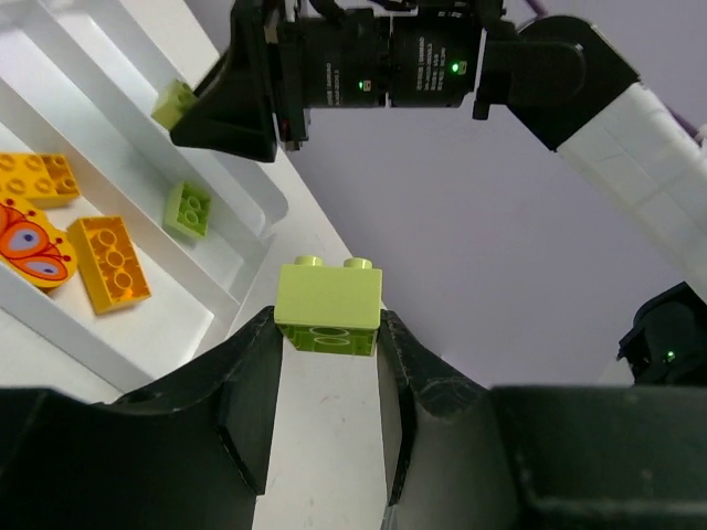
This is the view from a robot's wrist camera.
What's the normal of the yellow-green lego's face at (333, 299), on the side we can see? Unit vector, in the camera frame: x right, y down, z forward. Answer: (-0.02, -0.37, -0.93)
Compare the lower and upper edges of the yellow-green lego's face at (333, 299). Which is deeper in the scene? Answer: Upper
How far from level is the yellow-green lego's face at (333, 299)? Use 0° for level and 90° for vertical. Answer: 57°
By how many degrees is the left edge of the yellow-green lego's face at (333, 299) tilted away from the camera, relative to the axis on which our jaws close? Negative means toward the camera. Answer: 2
